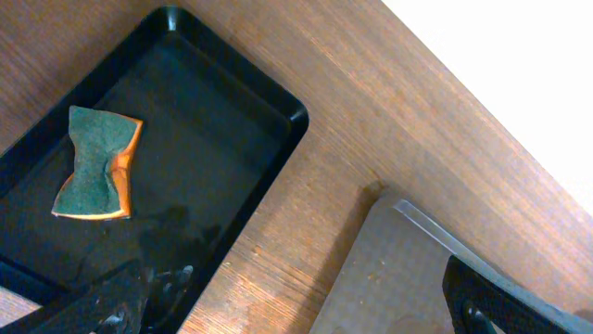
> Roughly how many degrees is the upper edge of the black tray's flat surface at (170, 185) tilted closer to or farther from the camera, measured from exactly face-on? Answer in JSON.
{"direction": "farther", "degrees": 5}
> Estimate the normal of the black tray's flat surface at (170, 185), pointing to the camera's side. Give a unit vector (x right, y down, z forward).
[0.38, -0.15, -0.91]
